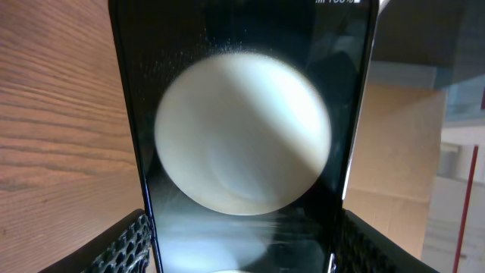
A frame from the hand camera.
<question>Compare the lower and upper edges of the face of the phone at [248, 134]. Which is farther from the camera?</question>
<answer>The lower edge</answer>
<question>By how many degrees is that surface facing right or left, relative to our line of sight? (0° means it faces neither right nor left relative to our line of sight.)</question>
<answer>Right by 1 degree</answer>
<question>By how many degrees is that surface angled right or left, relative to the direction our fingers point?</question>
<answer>0 degrees</answer>
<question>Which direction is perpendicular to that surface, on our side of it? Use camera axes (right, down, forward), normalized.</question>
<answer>[-0.01, 0.34, -0.94]</answer>
